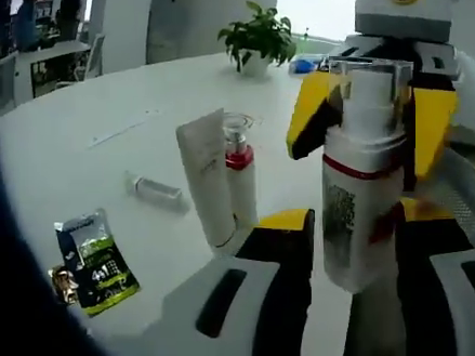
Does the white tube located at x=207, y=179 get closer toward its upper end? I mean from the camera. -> yep
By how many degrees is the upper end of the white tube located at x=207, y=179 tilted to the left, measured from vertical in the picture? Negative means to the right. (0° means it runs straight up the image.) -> 11
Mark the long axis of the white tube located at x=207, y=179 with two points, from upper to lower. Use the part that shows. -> x=199, y=110 and x=225, y=246
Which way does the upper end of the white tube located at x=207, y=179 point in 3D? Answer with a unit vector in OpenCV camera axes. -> (-0.06, -0.81, -0.59)
